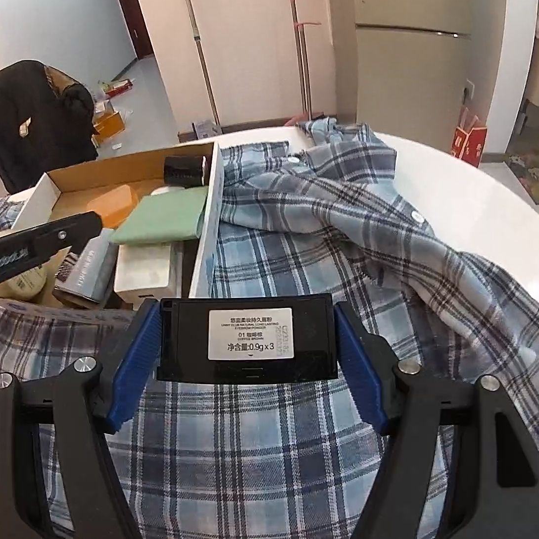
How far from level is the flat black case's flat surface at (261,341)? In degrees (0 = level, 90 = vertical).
14°
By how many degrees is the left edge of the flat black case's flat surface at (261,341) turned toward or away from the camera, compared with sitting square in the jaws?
Away from the camera by 4°
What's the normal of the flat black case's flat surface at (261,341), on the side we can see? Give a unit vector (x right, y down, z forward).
(0.01, -0.35, -0.94)
